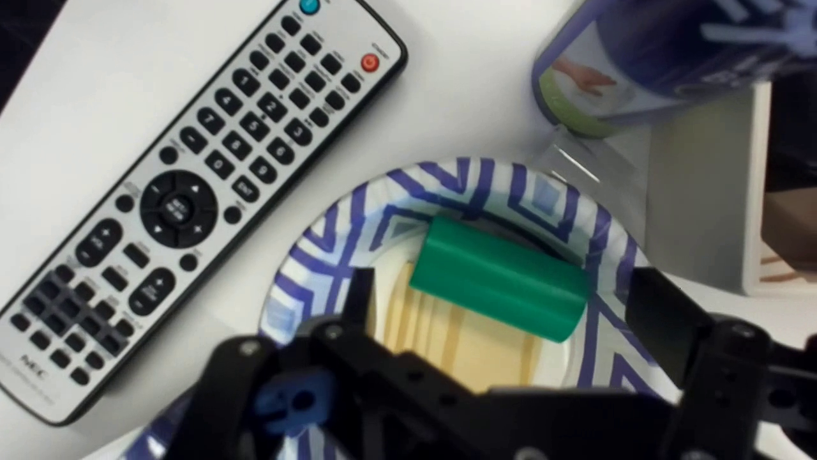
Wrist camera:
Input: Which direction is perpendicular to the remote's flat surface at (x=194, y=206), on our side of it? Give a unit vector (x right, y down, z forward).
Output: (0.01, 0.05, -1.00)
